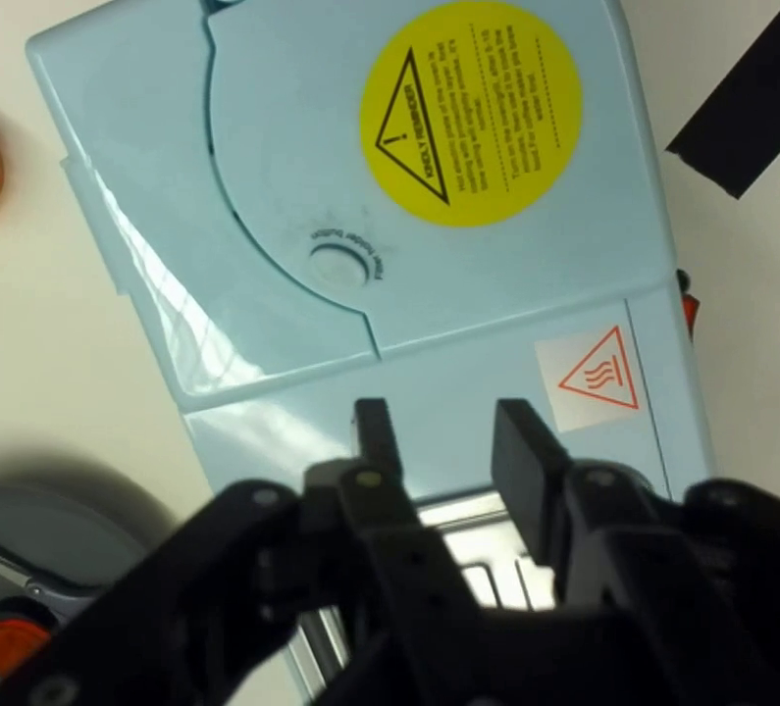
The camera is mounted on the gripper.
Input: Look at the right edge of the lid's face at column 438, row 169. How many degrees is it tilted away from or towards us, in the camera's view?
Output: Away by 4 degrees.
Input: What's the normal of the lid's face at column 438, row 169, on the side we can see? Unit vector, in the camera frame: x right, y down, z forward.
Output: x=0.01, y=0.32, z=-0.95
